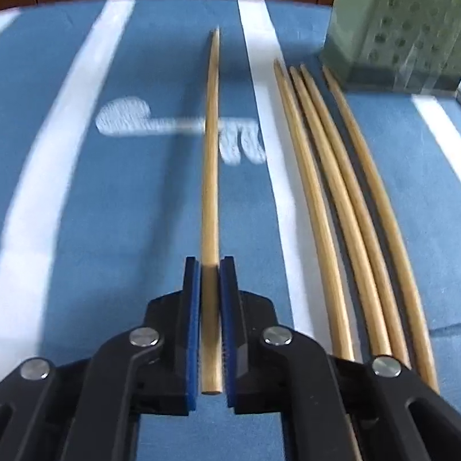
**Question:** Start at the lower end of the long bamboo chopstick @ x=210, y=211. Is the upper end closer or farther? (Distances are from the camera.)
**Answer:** farther

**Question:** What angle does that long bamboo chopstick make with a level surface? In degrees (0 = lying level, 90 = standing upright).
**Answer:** 4 degrees

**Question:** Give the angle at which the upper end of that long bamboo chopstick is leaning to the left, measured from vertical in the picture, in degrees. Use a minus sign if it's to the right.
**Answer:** -1

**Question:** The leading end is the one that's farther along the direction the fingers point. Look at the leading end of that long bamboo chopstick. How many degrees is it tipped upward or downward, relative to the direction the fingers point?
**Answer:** 32 degrees up

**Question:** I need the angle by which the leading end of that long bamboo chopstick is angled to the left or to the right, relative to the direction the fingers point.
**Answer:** 1 degree right

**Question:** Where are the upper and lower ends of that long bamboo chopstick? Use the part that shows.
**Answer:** x=212, y=28 and x=208, y=394

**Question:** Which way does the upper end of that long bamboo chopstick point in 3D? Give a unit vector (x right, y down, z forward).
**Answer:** [-0.03, -0.82, 0.57]

